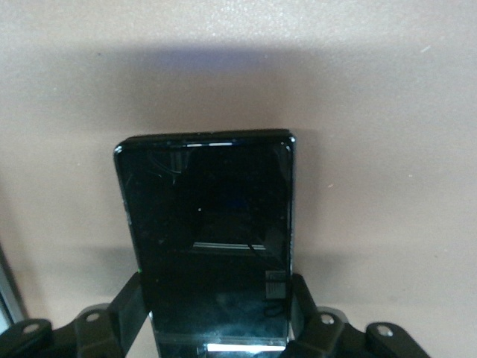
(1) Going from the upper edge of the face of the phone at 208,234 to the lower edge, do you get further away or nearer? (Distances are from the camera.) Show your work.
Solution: Normal (right, down, forward): [-0.06, 0.38, -0.92]
Result: further away
